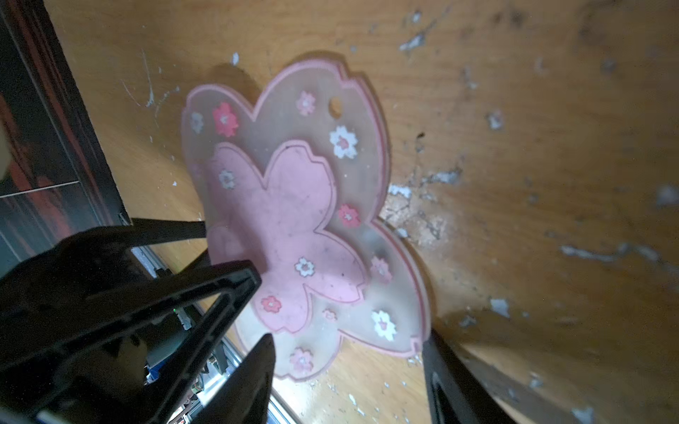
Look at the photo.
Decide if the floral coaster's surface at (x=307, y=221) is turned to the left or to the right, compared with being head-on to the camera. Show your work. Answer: Normal (right, down, forward): x=-0.56, y=0.32, z=-0.76
Result: Left.
